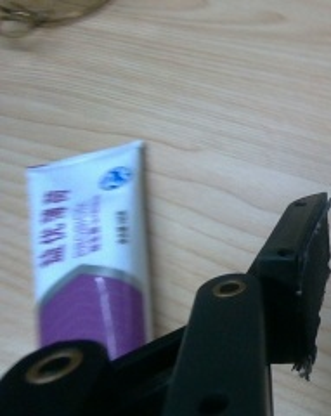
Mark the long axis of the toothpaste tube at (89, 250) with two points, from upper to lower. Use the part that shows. (77, 141) and (102, 361)
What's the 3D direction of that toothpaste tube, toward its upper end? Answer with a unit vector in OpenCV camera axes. [-0.17, -0.73, 0.66]
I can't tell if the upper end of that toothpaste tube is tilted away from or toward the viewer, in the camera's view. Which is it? away from the viewer
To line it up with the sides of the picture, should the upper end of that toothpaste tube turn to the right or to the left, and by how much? turn it 7° to the right
